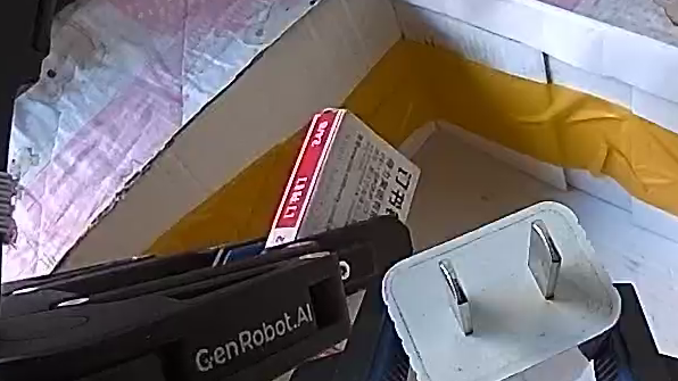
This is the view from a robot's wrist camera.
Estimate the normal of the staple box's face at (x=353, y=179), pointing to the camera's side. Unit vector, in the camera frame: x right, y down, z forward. [0.64, -0.09, -0.77]
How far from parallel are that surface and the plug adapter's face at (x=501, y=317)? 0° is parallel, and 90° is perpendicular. 57°
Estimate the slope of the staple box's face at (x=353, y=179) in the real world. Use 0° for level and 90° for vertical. 66°
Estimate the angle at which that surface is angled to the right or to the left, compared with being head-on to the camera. 41° right
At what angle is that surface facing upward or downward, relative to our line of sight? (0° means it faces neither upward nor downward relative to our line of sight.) 8° up
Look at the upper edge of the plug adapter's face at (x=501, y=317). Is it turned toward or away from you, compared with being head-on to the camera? Away
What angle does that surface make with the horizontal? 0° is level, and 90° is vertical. 11°
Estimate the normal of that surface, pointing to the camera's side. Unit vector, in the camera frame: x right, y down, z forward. [-0.25, -0.44, -0.86]
